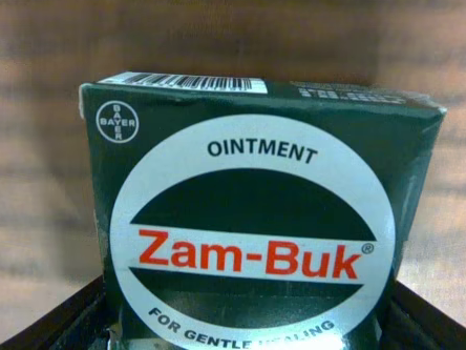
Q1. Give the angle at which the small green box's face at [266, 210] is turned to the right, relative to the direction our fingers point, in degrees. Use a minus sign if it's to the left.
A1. 0

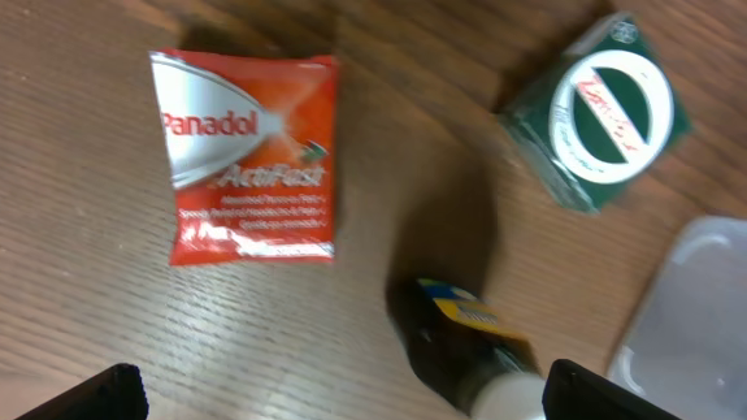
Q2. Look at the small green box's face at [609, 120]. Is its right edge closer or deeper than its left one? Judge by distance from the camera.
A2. deeper

